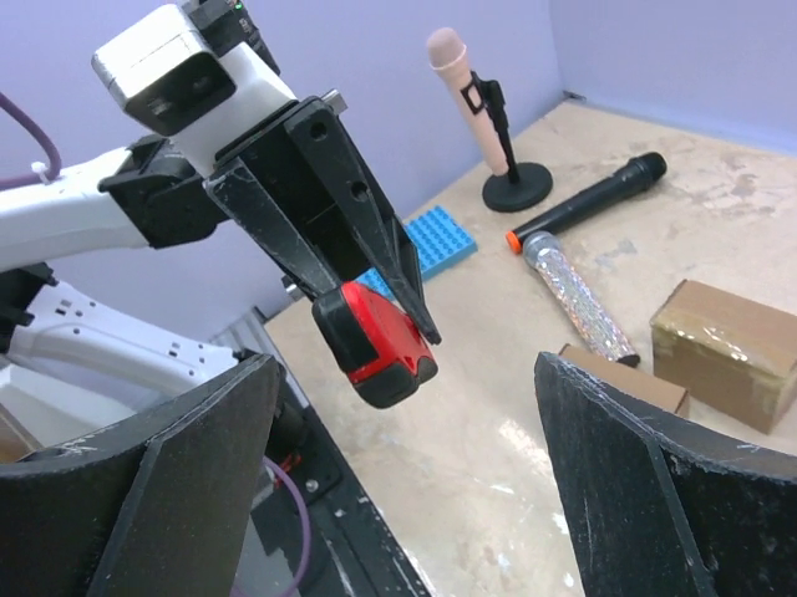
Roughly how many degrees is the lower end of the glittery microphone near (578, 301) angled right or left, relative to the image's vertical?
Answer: 36 deg right
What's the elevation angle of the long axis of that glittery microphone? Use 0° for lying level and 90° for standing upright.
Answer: 0 deg
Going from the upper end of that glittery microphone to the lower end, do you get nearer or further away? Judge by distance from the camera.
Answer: Nearer
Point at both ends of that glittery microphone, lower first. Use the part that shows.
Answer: (628, 370) and (531, 235)
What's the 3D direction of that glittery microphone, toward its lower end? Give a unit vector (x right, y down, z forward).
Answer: (0.21, 0.65, -0.73)
